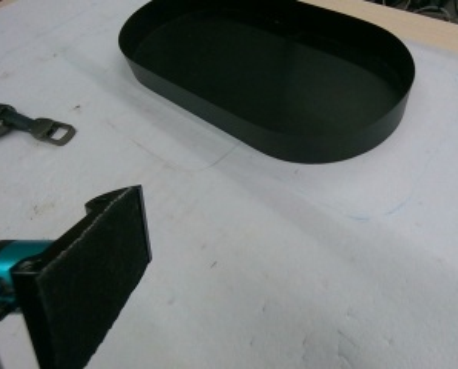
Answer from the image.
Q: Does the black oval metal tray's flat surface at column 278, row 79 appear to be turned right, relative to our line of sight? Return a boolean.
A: False
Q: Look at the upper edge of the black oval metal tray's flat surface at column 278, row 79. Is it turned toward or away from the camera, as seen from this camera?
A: Away
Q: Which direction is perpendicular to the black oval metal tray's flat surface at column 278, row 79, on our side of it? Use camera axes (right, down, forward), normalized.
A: x=-0.22, y=-0.56, z=-0.80
